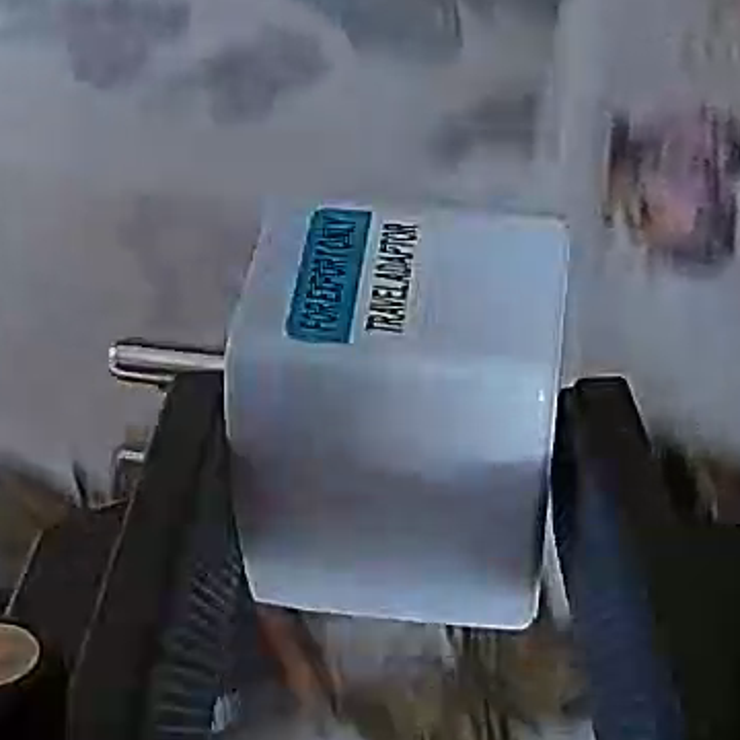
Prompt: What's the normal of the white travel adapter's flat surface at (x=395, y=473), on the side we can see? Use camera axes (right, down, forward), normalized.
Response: [-0.11, 0.57, -0.81]

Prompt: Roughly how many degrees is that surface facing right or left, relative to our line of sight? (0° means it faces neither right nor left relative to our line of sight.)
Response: Left by 7 degrees.

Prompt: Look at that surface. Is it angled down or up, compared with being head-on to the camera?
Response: Down.

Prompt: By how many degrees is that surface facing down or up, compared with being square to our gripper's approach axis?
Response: Down by 9 degrees.

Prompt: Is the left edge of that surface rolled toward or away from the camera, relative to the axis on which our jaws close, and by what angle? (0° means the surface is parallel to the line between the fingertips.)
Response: Away from the camera by 6 degrees.

